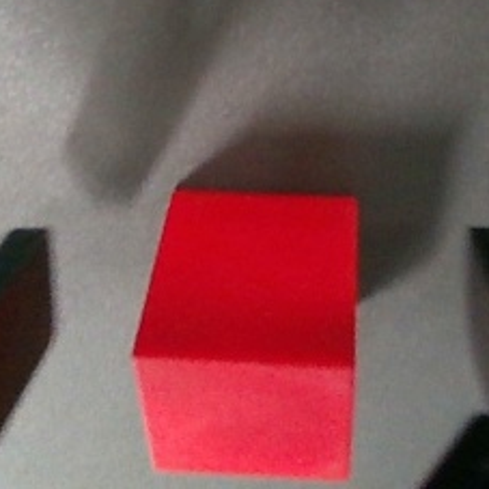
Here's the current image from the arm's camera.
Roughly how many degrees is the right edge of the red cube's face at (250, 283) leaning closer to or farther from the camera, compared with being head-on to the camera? 4° closer
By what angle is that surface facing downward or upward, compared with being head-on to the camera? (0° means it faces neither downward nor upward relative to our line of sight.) 37° up
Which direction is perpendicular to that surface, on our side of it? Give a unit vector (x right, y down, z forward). (-0.06, -0.63, -0.77)
